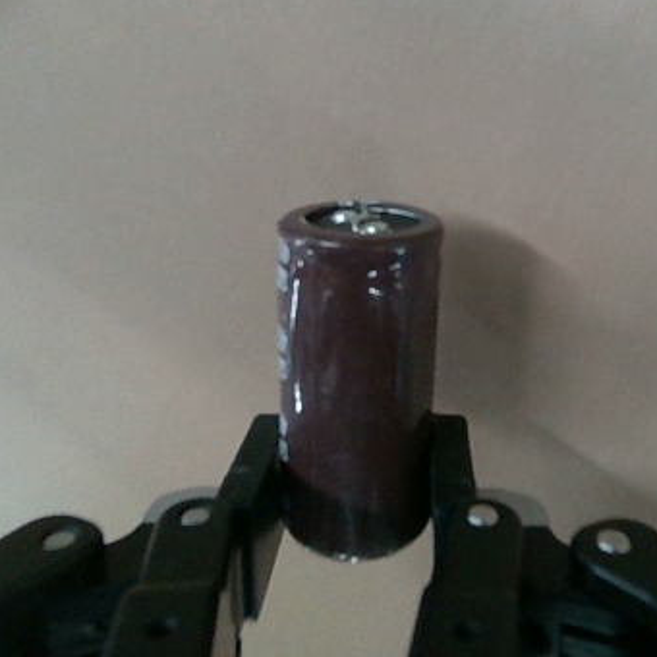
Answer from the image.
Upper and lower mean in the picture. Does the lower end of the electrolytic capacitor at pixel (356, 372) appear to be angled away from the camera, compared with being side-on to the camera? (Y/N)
Y
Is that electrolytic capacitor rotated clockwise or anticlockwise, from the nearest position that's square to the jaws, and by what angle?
4° clockwise
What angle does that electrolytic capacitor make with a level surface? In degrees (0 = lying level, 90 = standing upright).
2°
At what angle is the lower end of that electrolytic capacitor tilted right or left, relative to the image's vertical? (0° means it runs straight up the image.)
2° left
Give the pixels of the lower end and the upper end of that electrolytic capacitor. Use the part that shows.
(349, 559) and (362, 202)
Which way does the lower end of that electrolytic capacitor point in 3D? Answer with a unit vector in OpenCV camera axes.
[-0.02, 0.94, 0.35]
